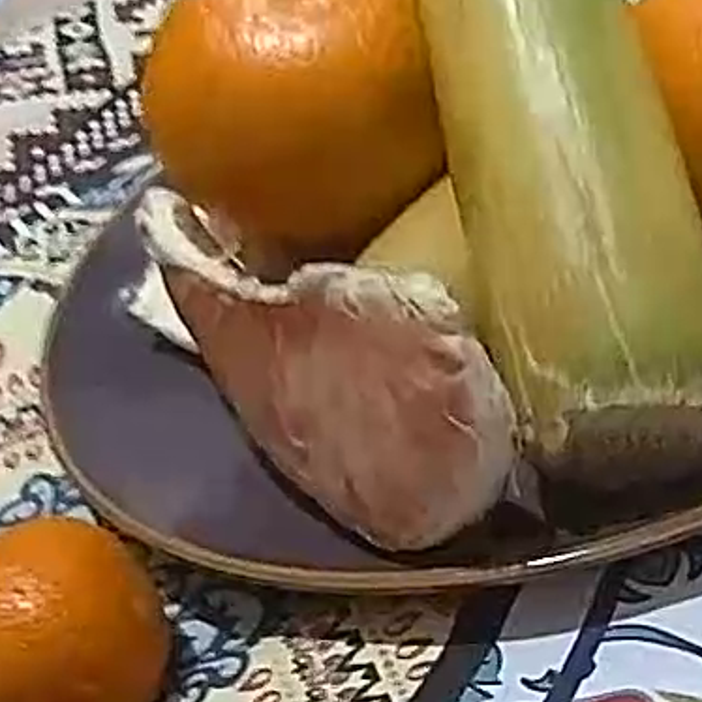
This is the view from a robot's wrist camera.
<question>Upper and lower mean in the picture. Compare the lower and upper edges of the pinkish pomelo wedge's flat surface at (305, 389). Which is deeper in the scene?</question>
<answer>Lower</answer>
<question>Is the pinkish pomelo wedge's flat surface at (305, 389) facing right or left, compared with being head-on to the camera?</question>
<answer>Left</answer>
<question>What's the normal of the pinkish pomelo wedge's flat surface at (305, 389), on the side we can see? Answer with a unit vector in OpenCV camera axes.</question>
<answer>x=-0.84, y=0.30, z=-0.46</answer>
